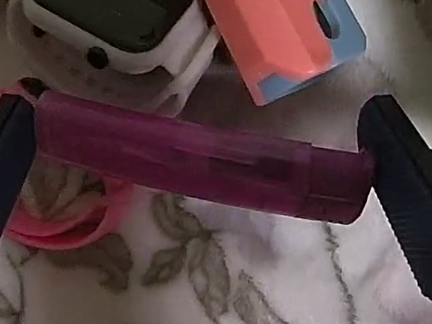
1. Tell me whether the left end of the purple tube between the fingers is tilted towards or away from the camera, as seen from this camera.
Away.
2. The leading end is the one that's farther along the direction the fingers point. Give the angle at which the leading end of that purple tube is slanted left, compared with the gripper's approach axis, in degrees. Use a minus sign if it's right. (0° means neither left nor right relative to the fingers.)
73
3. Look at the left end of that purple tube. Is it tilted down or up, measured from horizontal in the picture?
Up.
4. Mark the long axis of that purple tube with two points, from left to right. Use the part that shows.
(31,117) and (369,193)
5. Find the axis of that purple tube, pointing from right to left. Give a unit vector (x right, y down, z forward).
(-0.97, -0.22, 0.14)
